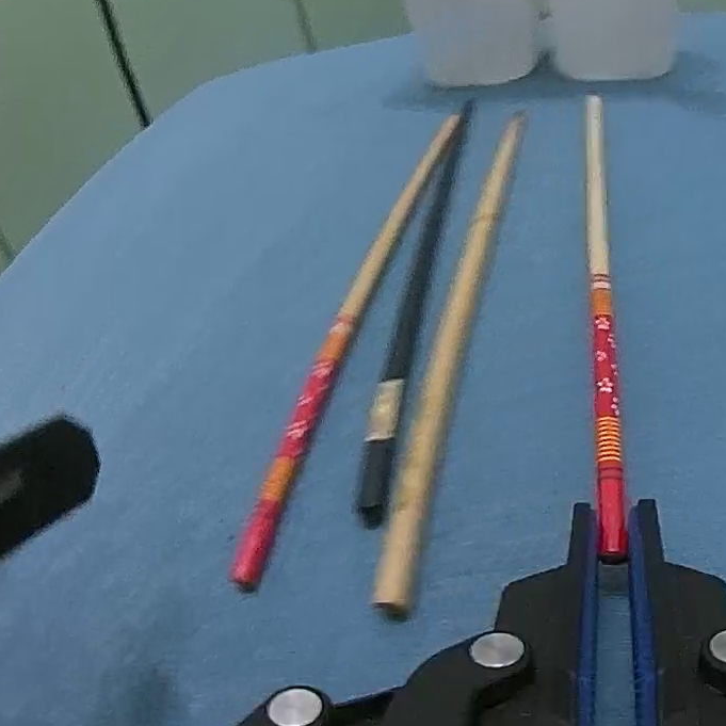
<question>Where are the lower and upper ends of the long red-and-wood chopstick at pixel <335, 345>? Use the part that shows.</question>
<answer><241, 588> and <456, 112></answer>
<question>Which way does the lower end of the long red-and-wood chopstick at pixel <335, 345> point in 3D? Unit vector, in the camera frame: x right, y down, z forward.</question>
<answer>x=-0.30, y=0.71, z=-0.64</answer>
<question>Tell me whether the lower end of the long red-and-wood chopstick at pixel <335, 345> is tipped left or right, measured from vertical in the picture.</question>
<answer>Left.</answer>
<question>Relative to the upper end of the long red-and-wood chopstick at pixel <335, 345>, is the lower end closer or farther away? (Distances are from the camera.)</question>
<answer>Closer.</answer>
